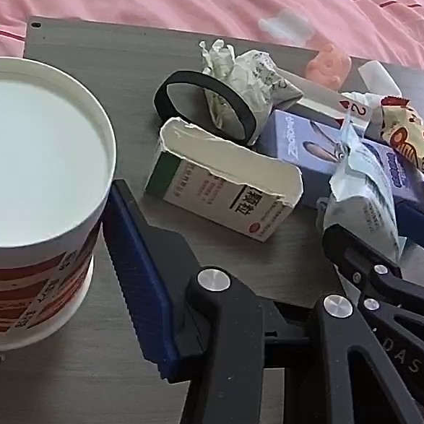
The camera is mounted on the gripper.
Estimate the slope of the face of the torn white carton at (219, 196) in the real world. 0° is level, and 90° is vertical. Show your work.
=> Normal (right, down, forward): [-0.20, 0.72, -0.67]
Up: [0.34, -0.55, -0.76]
Result: 87 degrees
